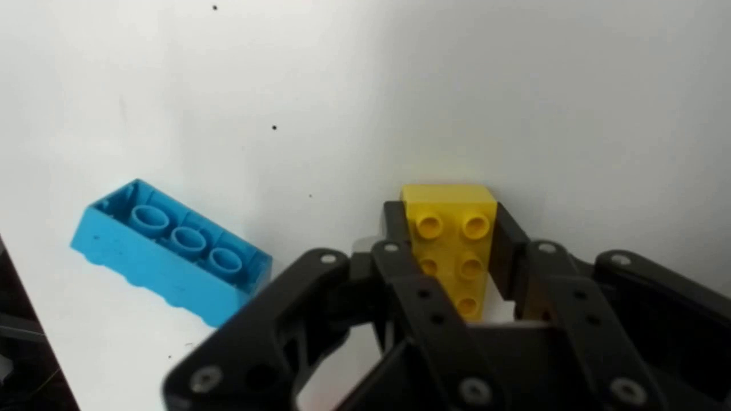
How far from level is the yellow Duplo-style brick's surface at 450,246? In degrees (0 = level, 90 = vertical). 8 deg
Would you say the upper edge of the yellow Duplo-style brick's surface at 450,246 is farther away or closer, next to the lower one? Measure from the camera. Closer
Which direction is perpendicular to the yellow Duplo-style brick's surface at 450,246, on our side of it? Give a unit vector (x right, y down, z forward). [0.03, 0.27, -0.96]
